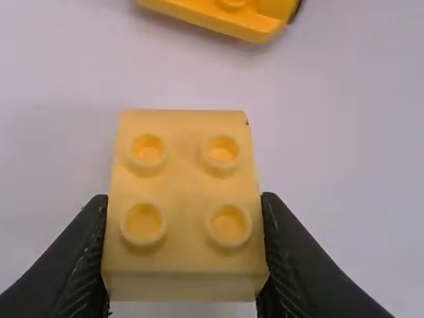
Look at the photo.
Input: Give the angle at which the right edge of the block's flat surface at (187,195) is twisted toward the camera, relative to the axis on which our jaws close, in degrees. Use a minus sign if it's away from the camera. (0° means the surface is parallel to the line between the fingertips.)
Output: 1
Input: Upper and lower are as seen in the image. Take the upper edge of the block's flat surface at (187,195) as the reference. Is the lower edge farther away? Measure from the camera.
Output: no
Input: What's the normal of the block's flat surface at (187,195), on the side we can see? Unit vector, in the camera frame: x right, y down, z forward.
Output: (0.04, -0.40, -0.91)
